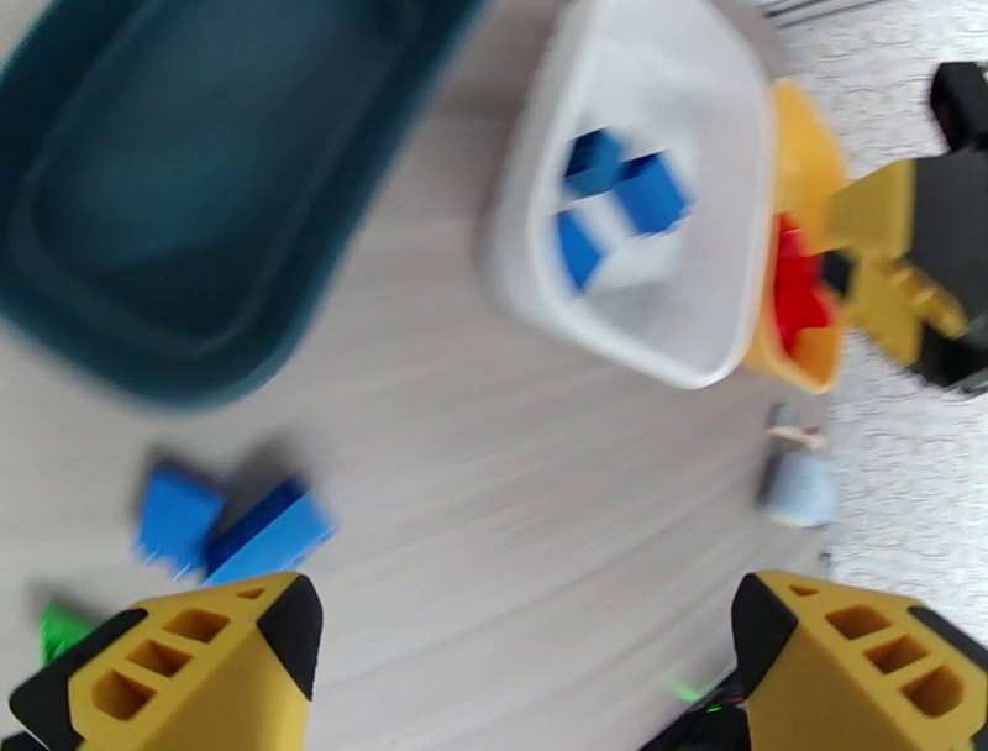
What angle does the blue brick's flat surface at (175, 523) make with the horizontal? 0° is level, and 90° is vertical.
1 degree.
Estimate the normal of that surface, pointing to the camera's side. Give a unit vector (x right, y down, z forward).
[0.53, 0.06, -0.85]
